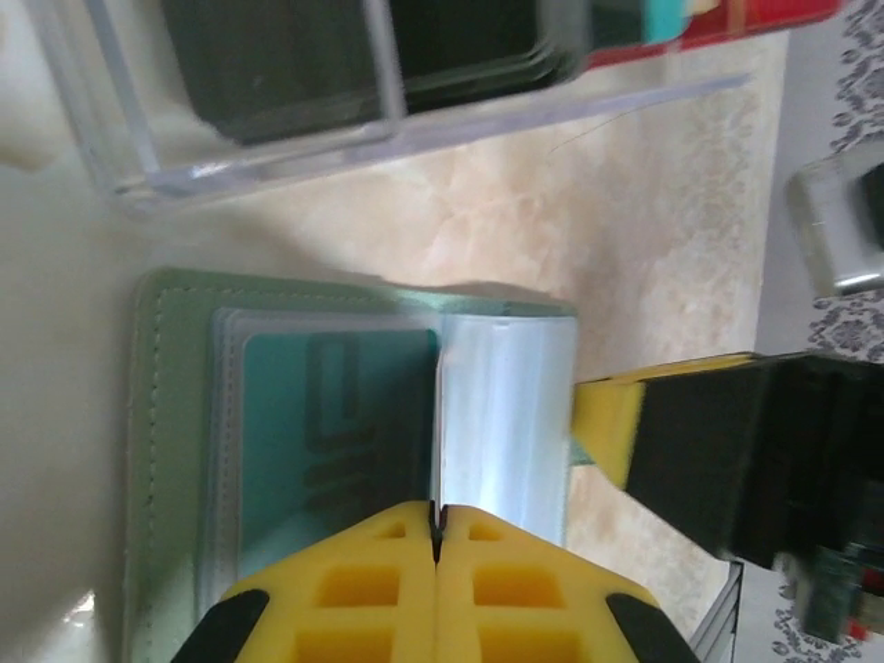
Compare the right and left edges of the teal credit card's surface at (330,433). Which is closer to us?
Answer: left
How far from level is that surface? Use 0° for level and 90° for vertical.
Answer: 2 deg
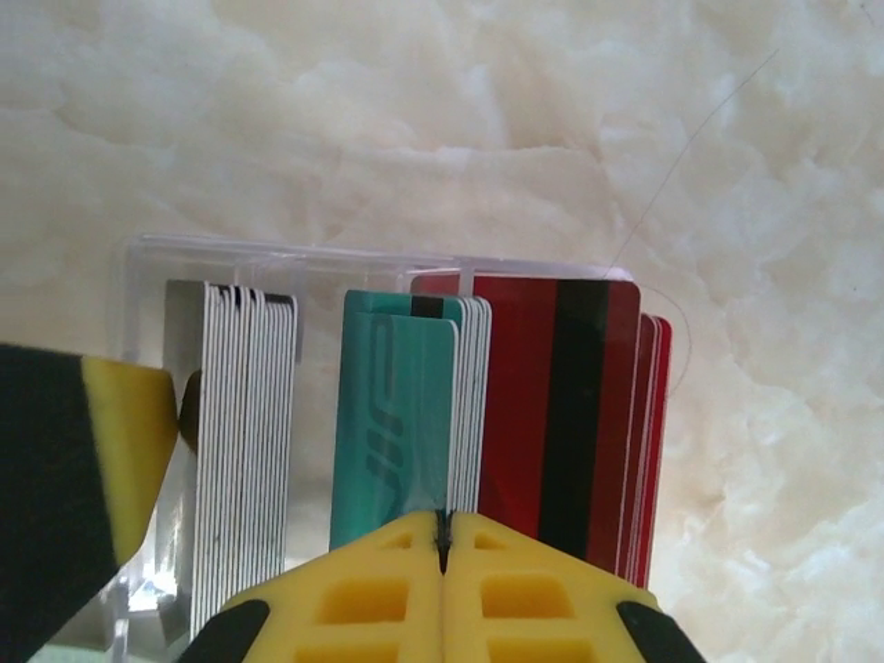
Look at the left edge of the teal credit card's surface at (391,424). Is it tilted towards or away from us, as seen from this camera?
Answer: away
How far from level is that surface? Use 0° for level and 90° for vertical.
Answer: 59 deg
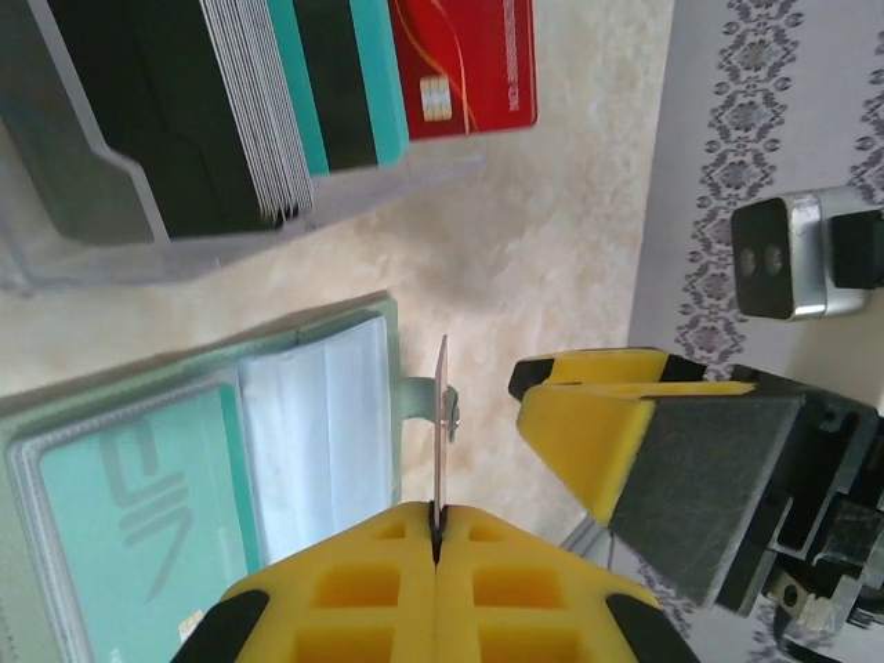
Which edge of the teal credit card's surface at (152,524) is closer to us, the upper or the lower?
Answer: upper
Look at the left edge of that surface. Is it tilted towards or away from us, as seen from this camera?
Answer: towards
